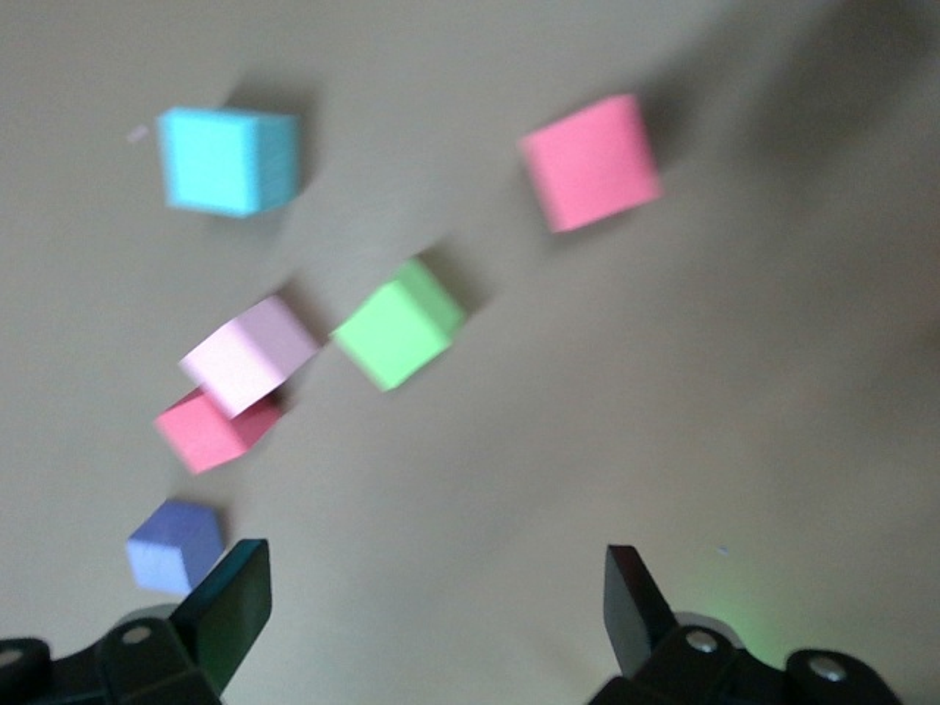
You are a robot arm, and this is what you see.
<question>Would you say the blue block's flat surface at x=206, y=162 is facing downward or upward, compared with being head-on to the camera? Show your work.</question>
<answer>Normal (right, down, forward): (-0.18, 0.39, -0.90)
Result: downward</answer>
